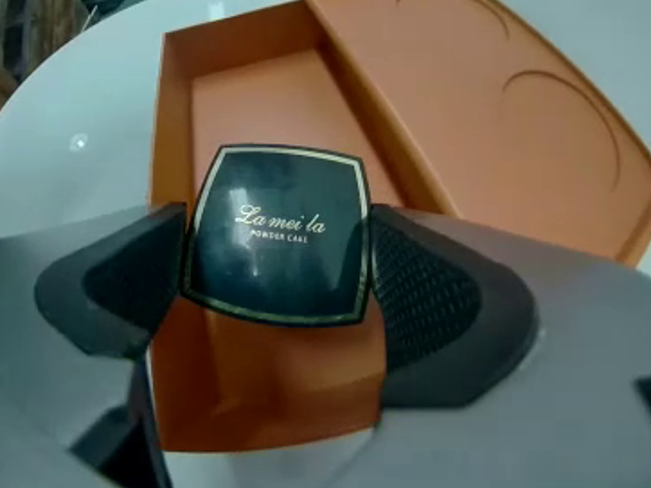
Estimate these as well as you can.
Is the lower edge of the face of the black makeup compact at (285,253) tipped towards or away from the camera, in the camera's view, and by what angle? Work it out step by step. Normal (right, down, forward): x=0.15, y=0.12, z=-0.98
Result: 9 deg away
